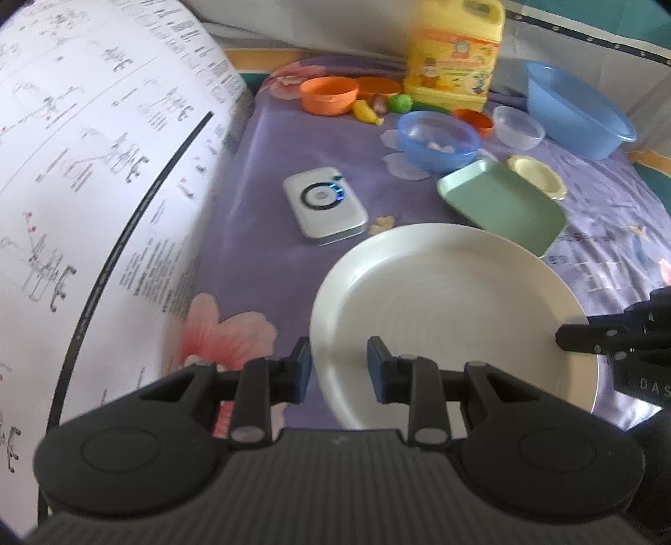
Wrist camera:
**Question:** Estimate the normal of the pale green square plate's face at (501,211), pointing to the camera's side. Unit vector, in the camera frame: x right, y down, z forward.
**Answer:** [-0.02, -0.58, -0.81]

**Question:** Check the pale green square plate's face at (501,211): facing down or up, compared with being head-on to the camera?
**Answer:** up

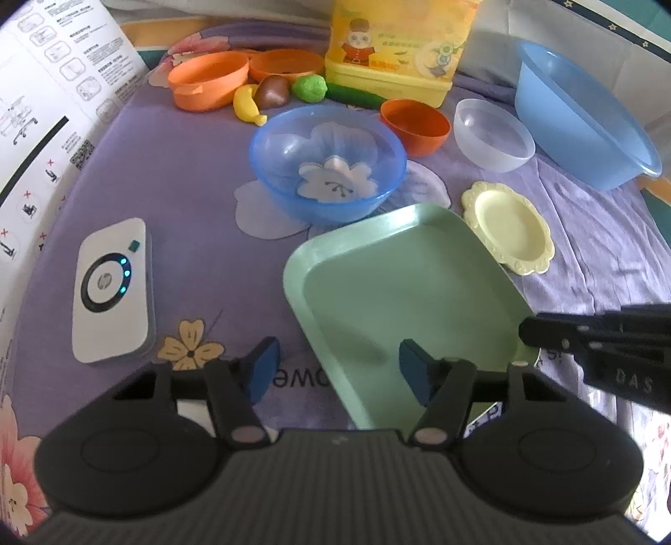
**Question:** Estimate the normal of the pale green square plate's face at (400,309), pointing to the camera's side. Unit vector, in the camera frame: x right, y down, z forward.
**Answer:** [0.08, -0.47, -0.88]

